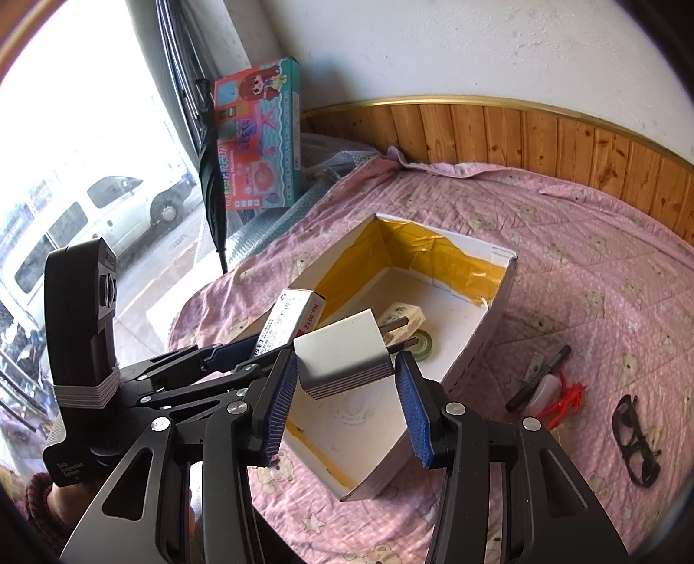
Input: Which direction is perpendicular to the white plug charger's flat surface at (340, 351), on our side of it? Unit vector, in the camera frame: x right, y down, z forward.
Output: [-0.27, -0.59, -0.76]
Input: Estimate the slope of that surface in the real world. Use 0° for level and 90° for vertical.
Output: 5 degrees
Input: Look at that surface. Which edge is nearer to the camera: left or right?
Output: the right edge
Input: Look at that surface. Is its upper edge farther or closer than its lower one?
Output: farther
